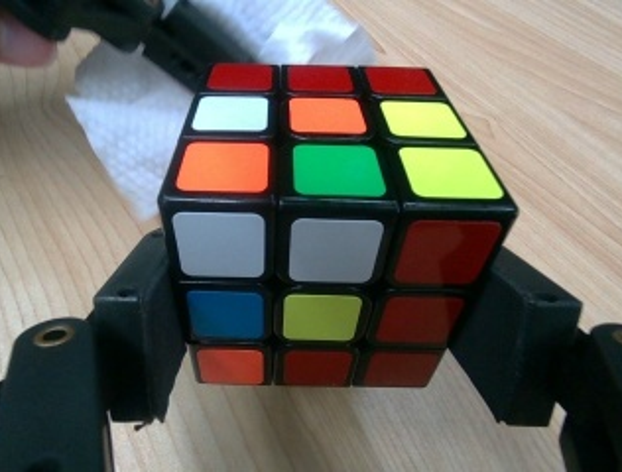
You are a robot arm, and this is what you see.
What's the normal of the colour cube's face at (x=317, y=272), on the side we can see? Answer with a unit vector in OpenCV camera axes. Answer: (0.08, 0.63, -0.77)
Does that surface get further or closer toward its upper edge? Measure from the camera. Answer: closer
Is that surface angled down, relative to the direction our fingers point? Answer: yes
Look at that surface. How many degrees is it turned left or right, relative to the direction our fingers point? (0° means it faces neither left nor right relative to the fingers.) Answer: 1 degree right
